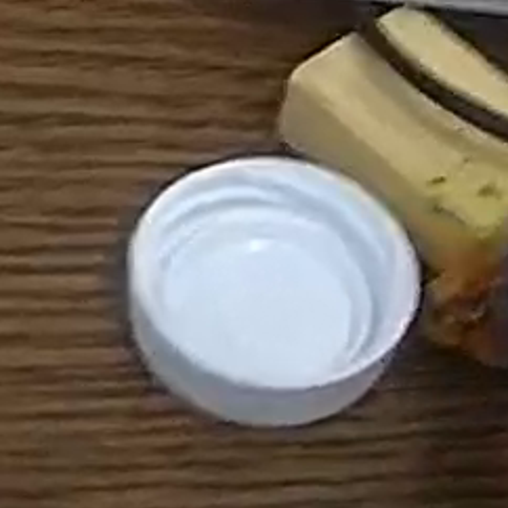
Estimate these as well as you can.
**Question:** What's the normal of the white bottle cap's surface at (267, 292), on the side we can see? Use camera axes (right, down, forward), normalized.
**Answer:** (0.20, -0.62, -0.76)

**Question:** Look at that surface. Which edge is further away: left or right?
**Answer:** right

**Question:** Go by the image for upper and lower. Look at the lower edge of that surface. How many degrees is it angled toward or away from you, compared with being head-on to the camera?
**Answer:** 38° toward

